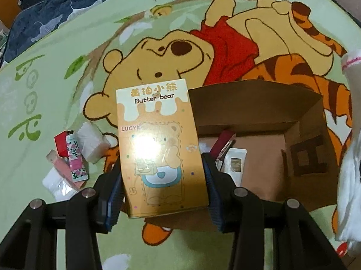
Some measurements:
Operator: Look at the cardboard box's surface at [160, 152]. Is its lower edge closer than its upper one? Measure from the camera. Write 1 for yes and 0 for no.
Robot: 1
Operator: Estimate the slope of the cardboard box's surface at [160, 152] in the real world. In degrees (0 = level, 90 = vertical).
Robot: 8 deg
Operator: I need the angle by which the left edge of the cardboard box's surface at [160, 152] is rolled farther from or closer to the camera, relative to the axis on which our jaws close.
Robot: farther by 5 deg
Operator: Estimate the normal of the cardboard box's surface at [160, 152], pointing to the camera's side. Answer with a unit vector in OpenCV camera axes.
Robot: (0.00, -0.25, -0.97)
